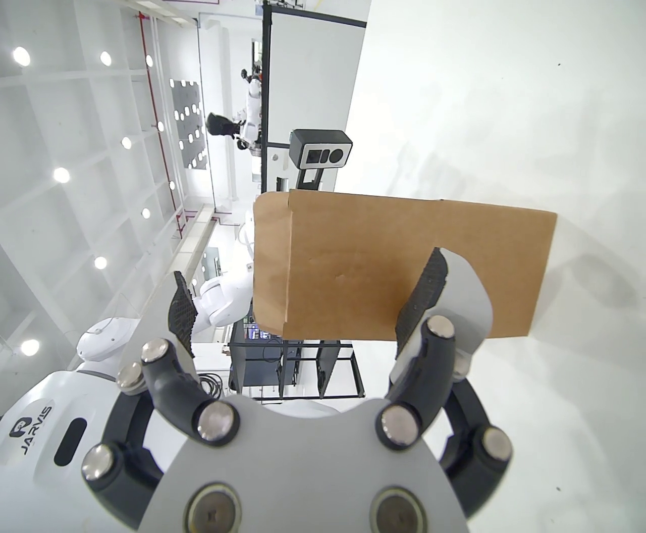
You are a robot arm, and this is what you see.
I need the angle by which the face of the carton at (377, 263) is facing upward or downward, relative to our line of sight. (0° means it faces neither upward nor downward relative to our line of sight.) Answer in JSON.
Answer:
{"direction": "down", "degrees": 12}
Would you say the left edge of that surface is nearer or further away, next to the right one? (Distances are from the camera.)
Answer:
Nearer.
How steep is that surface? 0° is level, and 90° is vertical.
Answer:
90 degrees.
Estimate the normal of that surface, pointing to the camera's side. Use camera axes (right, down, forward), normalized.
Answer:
(0.19, 0.20, -0.96)
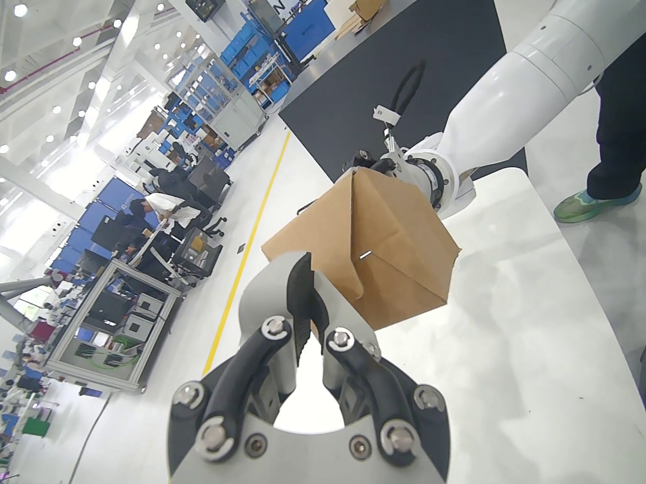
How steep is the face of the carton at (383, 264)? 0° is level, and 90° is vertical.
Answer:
48 degrees.
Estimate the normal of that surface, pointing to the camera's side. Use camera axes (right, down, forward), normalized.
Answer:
(-0.35, 0.15, -0.92)
